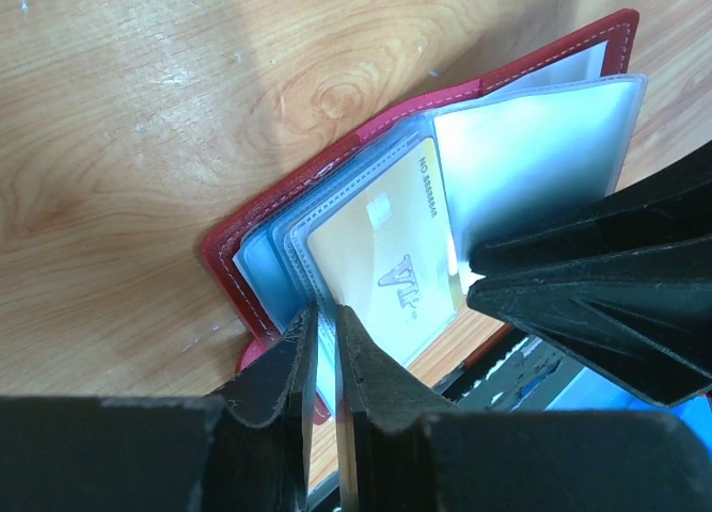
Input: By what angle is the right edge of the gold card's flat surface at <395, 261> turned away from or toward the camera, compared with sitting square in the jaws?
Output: Away from the camera by 37 degrees
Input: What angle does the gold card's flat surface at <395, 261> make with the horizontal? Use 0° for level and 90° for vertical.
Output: 3 degrees
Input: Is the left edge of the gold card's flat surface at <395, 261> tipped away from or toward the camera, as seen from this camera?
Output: Toward the camera
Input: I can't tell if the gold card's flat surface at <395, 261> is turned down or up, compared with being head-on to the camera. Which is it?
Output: Down
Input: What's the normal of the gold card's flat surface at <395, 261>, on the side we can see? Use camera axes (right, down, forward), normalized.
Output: (0.64, 0.36, -0.67)
